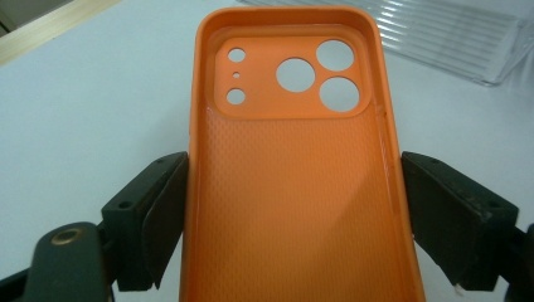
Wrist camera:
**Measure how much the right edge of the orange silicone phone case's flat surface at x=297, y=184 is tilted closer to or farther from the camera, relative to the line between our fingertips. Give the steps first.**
Normal (right, down, forward): [0.00, -0.29, -0.96]
Line between the fingertips: [1.00, 0.00, 0.00]
Result: 0 deg

